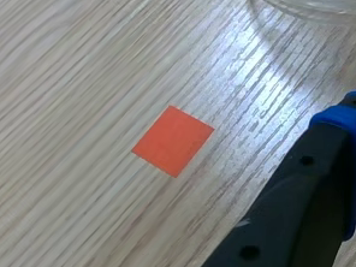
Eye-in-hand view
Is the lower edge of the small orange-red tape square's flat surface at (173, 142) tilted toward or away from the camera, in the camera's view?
toward the camera
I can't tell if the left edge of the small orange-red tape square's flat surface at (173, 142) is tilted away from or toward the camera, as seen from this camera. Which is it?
away from the camera
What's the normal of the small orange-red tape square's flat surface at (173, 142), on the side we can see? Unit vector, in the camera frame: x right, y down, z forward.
[-0.37, -0.40, -0.84]
